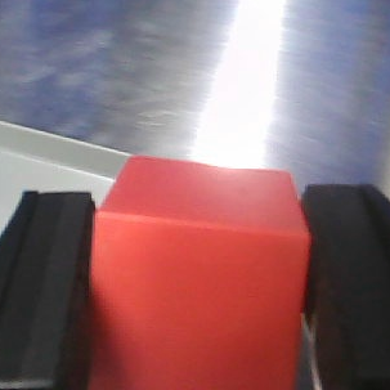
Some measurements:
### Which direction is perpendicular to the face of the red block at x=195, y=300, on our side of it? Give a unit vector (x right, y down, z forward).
x=-0.04, y=0.32, z=-0.95

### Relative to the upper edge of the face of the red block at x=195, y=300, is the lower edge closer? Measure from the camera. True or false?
False

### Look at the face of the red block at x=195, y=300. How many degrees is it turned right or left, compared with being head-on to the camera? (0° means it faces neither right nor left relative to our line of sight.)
Left by 2°

